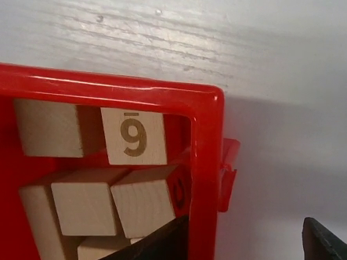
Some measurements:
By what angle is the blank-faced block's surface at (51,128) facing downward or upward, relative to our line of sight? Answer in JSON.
{"direction": "down", "degrees": 12}
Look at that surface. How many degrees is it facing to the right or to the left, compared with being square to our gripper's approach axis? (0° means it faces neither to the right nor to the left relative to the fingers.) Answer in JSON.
{"direction": "left", "degrees": 2}
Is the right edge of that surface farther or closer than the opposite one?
Closer
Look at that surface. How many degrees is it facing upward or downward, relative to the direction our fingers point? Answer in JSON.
{"direction": "up", "degrees": 32}
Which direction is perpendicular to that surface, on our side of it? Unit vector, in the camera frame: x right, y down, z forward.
[-0.29, 0.15, -0.95]
